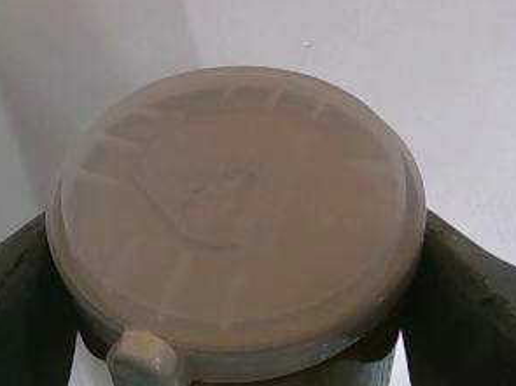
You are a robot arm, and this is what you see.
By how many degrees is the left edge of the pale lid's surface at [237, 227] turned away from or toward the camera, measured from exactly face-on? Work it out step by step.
Normal (right, down, forward): (0.01, -0.58, -0.82)
Result: 1° away
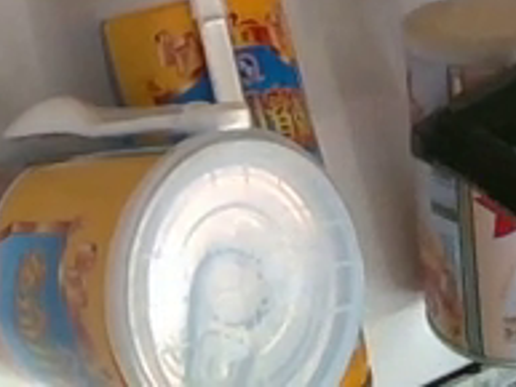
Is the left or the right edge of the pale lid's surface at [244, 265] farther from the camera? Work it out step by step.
Normal (right, down, forward): (0.48, 0.04, -0.87)
Result: Right
